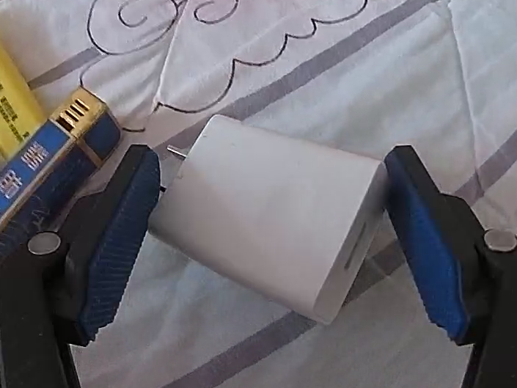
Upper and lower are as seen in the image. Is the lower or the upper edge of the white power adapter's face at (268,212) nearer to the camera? lower
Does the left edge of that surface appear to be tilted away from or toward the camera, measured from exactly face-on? away
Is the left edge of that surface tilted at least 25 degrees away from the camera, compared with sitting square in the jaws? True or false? false
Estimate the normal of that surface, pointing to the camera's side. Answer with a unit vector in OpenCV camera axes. (-0.30, -0.35, -0.88)
